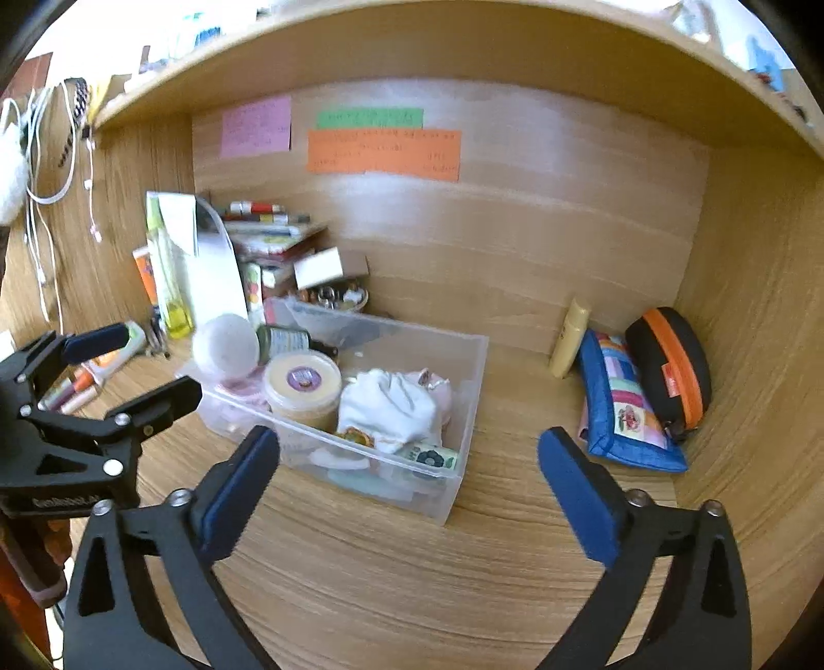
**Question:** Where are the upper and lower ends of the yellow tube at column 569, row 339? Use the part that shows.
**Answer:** column 583, row 300 and column 554, row 377

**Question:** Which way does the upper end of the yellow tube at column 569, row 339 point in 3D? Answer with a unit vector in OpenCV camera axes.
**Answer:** (0.06, -0.83, -0.56)

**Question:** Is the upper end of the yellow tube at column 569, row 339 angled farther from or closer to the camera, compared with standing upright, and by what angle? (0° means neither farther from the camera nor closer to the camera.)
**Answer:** 1 degree closer

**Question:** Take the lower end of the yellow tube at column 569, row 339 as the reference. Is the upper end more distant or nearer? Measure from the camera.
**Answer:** nearer

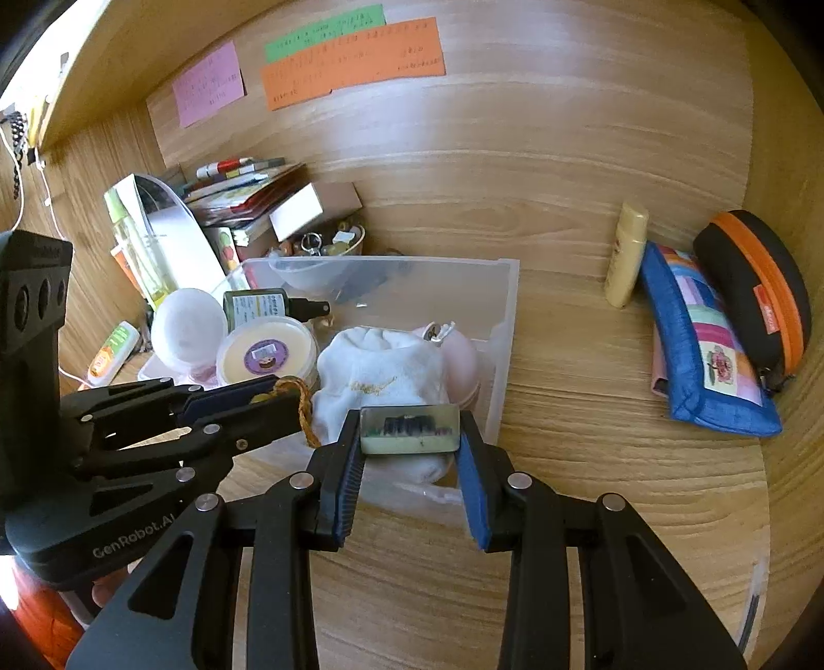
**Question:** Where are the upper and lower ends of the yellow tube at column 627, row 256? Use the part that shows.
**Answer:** column 636, row 204 and column 613, row 307

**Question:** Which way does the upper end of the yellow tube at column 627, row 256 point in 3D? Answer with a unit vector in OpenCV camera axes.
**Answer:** (-0.16, -0.72, -0.68)

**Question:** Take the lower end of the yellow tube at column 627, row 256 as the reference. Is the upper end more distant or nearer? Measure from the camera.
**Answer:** nearer

